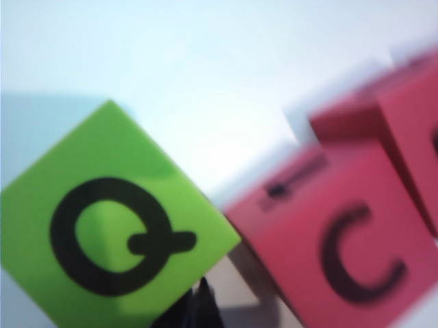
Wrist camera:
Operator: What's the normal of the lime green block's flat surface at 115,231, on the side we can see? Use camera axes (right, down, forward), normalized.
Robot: x=0.09, y=0.02, z=-1.00
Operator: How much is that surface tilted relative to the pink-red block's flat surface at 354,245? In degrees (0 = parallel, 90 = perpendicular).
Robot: 4 degrees
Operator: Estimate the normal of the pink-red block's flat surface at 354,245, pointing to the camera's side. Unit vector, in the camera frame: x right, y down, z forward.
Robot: x=0.16, y=0.05, z=-0.99
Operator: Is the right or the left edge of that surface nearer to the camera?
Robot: the left edge
